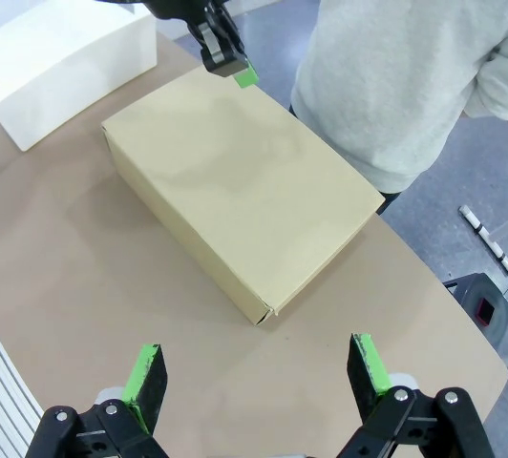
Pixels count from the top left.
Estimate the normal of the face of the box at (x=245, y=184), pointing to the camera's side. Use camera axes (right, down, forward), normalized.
[0.12, -0.39, -0.91]
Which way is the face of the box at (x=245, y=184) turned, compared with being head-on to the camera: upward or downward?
upward
